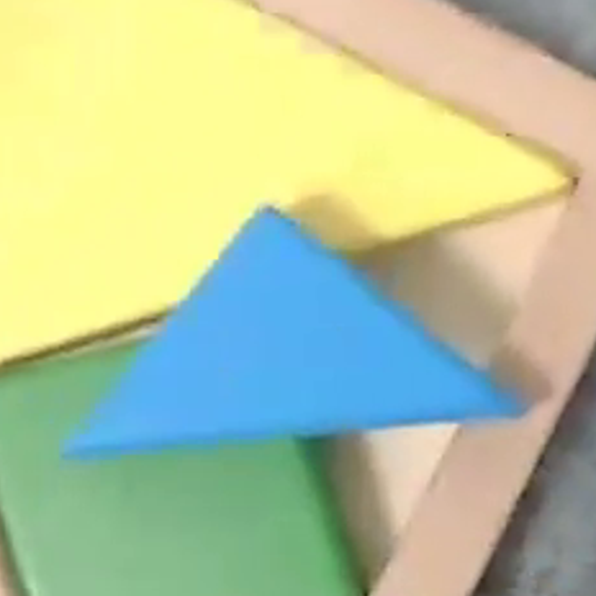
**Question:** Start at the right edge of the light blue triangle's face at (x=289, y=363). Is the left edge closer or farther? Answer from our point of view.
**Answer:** Farther

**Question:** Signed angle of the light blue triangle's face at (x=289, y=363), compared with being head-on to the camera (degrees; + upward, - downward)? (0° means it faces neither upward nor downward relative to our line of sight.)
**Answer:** 5

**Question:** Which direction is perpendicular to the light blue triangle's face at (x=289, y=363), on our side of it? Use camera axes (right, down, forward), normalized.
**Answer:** [-0.19, -0.14, -0.97]

